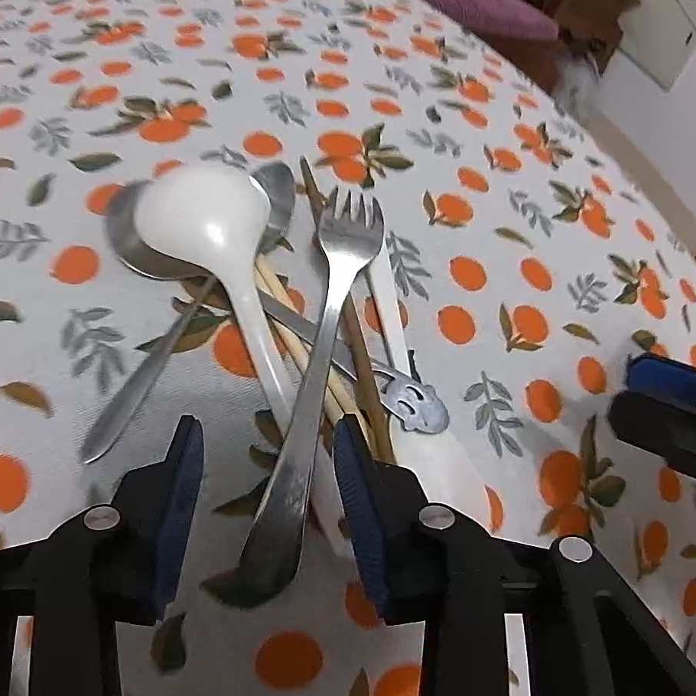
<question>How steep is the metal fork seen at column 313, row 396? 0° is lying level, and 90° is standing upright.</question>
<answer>8 deg.</answer>
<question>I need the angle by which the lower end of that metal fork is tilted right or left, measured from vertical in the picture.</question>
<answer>Left by 14 deg.</answer>
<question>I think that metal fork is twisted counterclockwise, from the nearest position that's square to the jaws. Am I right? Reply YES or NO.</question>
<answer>NO</answer>
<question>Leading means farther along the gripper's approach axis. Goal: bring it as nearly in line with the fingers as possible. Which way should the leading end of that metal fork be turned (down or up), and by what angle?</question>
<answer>Turn it down by 50 deg.</answer>
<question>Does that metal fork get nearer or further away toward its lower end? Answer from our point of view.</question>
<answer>Nearer.</answer>
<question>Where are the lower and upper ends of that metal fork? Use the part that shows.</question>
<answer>column 258, row 595 and column 359, row 194</answer>
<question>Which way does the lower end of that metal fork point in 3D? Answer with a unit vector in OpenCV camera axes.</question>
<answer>[-0.20, 0.90, -0.38]</answer>
